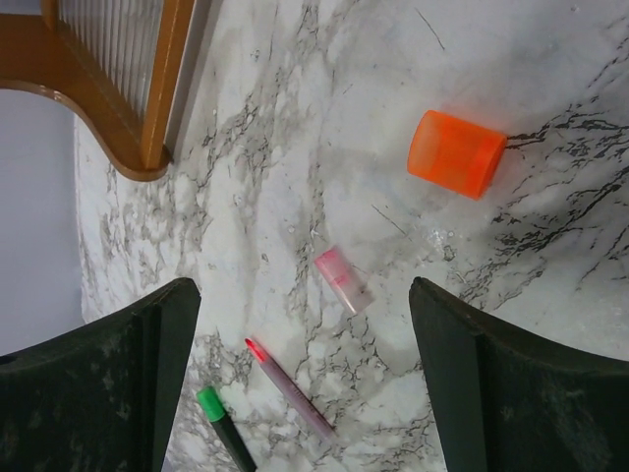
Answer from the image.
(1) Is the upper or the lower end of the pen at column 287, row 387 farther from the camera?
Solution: Upper.
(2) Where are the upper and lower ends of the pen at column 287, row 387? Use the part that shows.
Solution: column 246, row 338 and column 331, row 438
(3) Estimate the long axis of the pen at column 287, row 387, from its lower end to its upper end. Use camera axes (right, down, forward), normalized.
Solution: (-0.68, -0.64, 0.37)
